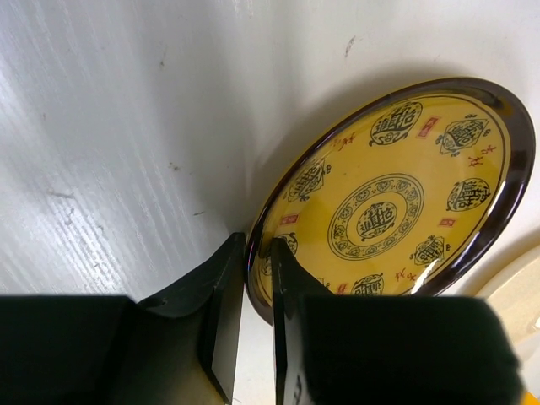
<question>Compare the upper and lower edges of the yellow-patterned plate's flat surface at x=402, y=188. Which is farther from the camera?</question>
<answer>lower</answer>
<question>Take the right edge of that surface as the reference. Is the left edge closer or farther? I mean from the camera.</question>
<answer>closer</answer>
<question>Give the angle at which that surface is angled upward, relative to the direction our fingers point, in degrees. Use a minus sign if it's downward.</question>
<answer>14</answer>
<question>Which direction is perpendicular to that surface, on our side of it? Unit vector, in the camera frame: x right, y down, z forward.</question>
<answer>x=0.26, y=0.57, z=-0.78</answer>
